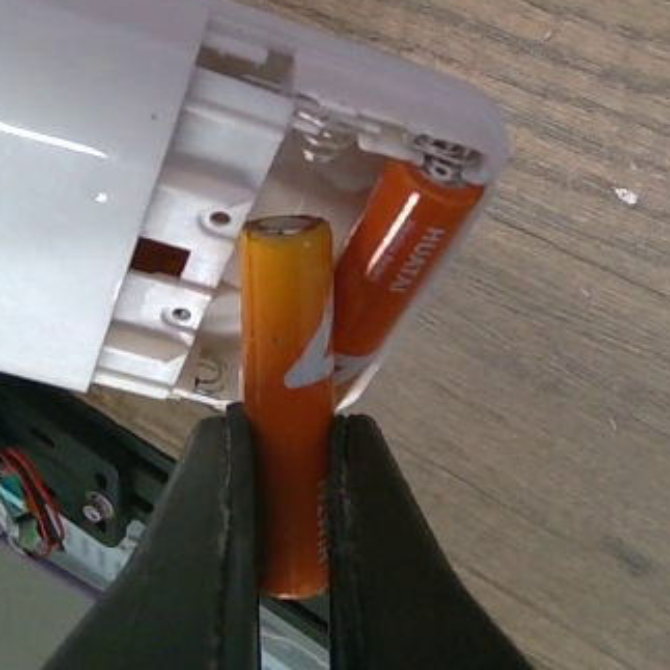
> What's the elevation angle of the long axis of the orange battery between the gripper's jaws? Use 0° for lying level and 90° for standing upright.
16°
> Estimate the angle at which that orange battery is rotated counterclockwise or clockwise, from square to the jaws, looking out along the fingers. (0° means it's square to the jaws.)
CCW by 3°
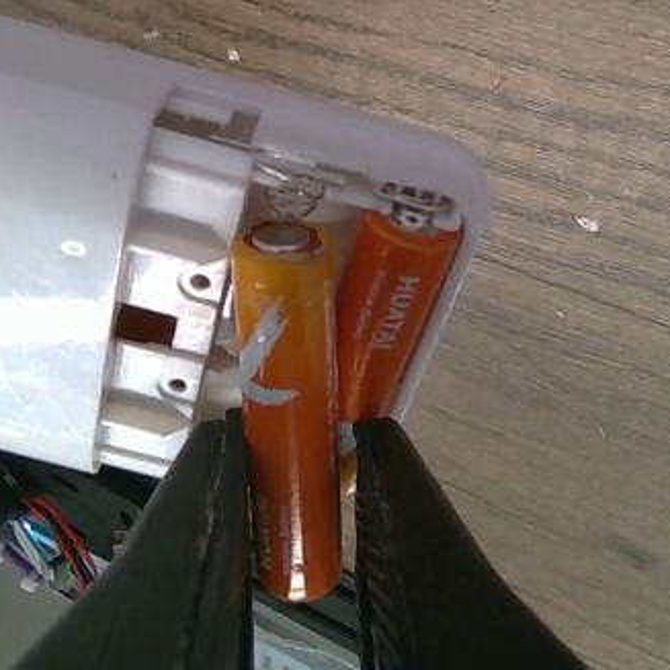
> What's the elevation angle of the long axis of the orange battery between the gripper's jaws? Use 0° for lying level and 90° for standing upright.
12°
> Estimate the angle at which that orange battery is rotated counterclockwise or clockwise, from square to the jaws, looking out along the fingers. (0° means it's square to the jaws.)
CCW by 2°
